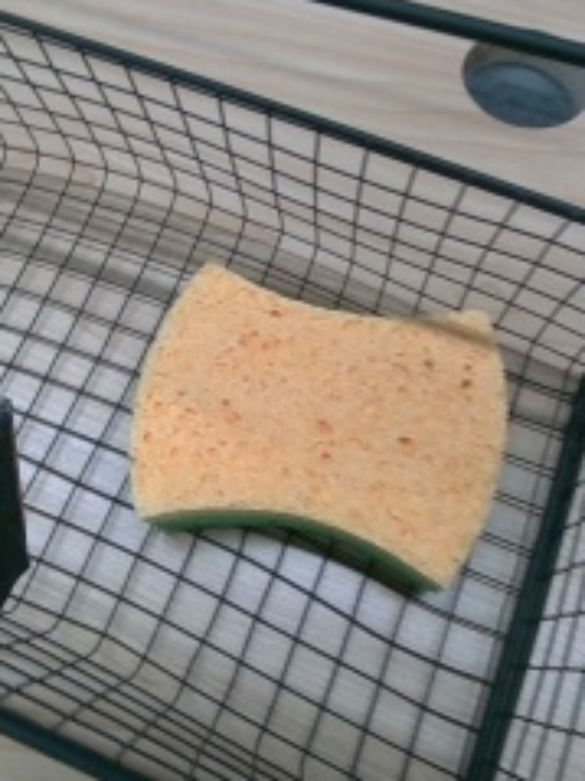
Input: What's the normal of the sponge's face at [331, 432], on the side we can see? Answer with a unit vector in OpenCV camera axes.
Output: x=-0.01, y=-0.34, z=-0.94
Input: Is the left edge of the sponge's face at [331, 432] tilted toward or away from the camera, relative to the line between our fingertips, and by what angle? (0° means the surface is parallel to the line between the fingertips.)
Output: 3° away.
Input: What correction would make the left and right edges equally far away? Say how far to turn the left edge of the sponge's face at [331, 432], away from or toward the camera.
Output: Turn it 3° away from the camera.
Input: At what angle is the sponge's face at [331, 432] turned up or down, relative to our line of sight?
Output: 17° up.
